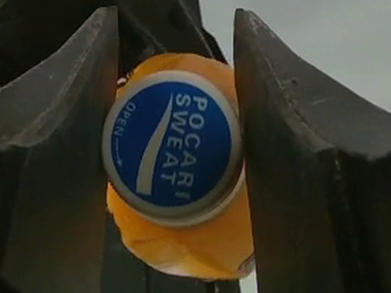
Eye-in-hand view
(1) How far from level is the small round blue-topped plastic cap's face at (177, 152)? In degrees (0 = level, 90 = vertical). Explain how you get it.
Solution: Normal (right, down, forward): x=0.04, y=0.11, z=-0.99
Up: x=-0.45, y=-0.41, z=-0.79
Result: 43°
